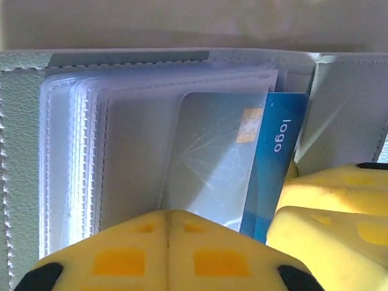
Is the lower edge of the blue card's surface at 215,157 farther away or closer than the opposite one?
Farther away.
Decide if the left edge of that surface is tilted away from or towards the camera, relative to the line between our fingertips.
Towards the camera.
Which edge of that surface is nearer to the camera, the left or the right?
The left edge.
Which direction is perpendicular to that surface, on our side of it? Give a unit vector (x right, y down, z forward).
(0.59, 0.41, -0.70)
